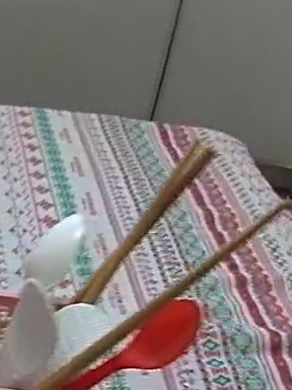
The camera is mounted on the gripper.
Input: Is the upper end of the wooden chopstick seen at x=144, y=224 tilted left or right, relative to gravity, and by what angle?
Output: 23 degrees right
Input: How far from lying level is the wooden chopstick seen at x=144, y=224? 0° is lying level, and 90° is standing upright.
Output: 52 degrees
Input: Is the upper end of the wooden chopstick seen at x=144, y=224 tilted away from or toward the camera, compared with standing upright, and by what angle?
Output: 33 degrees away
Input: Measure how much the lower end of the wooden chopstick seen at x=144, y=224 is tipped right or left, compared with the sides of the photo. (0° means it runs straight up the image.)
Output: 39 degrees left
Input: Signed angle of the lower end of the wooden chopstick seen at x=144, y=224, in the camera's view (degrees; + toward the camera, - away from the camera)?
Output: 0
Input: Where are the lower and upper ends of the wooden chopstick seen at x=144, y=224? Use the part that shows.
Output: x=79, y=304 and x=207, y=145
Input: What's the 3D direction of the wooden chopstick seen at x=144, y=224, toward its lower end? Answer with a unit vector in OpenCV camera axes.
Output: x=-0.63, y=0.78, z=-0.05
